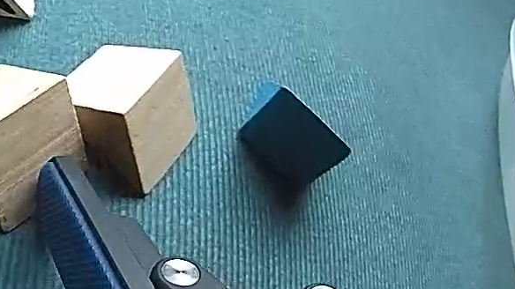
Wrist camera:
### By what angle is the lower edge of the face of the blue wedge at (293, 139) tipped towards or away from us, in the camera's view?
Away by 43 degrees

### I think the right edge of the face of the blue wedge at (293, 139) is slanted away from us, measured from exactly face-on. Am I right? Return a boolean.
False

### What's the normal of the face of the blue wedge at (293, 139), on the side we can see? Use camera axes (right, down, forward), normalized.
(-0.38, 0.64, -0.67)

